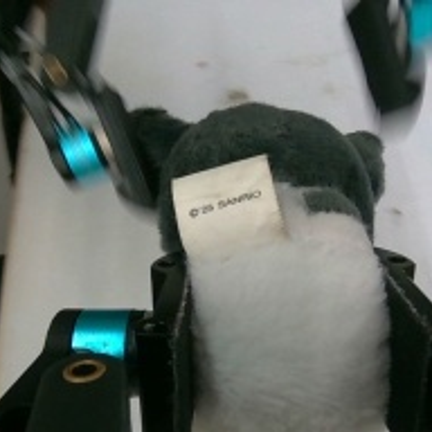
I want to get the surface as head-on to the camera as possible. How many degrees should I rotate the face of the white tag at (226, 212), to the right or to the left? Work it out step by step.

Normal (right, down, forward): x=-0.25, y=-0.29, z=-0.92
Result: turn it 14° right

